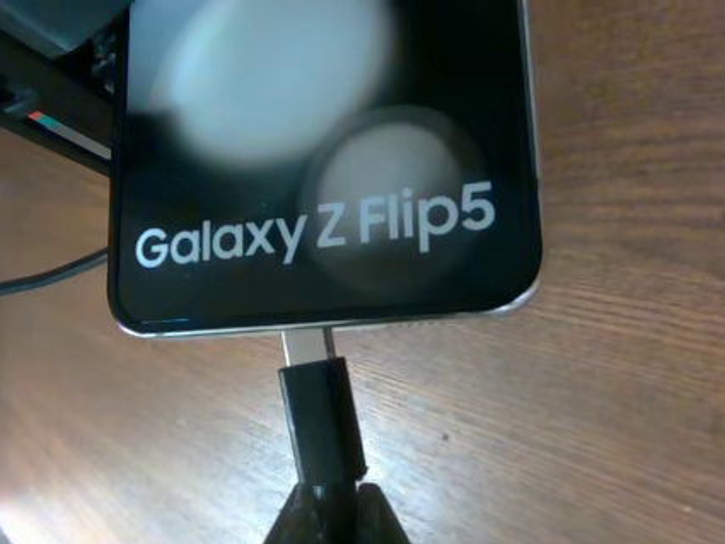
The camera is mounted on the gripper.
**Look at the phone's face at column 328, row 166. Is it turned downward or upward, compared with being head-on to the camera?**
up

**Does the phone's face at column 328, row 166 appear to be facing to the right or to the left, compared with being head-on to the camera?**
left

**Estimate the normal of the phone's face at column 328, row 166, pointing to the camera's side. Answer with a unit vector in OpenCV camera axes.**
(-0.29, -0.19, -0.94)

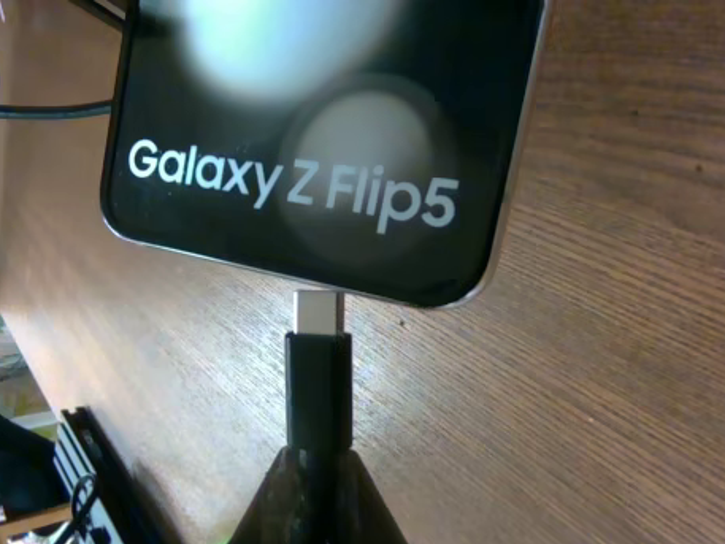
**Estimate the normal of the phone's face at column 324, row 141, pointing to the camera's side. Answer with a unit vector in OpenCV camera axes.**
(-0.30, 0.01, -0.95)

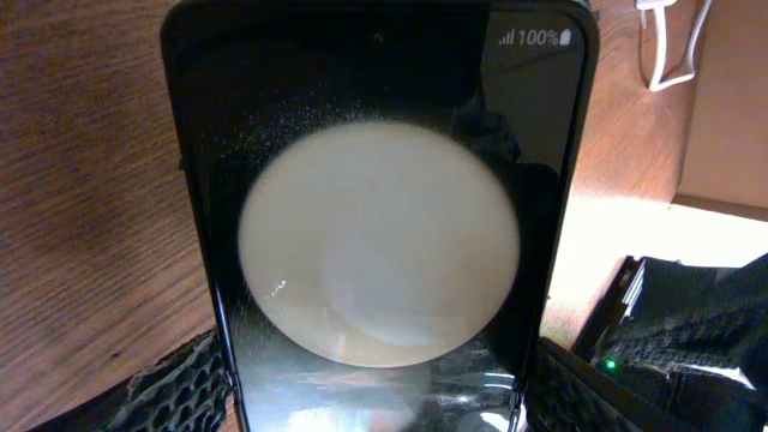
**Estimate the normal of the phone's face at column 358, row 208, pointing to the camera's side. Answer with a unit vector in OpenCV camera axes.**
(0.01, 0.33, -0.94)

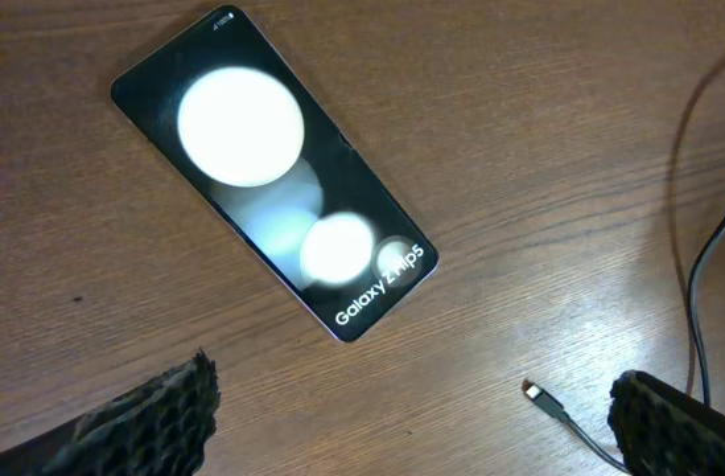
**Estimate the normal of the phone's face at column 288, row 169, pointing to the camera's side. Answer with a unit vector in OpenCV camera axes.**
(0.15, 0.06, -0.99)

